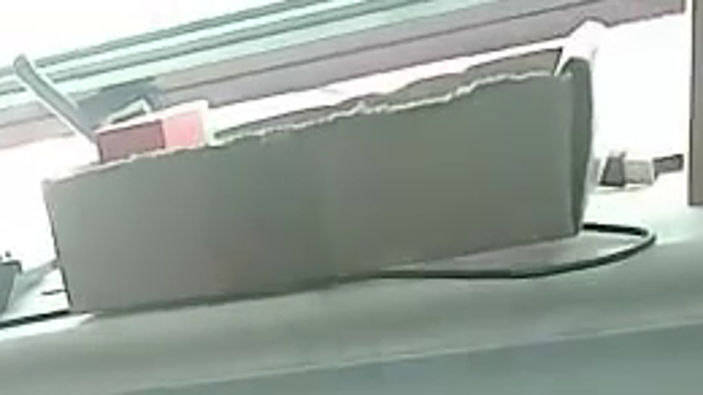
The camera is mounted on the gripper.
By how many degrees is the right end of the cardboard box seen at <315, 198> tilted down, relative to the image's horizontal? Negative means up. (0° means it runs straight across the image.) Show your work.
Ends: right <603, 128>; left <58, 261>
Result: -14

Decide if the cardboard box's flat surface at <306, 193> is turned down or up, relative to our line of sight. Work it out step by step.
Normal (right, down, forward): [-0.23, 0.22, -0.95]
Result: down

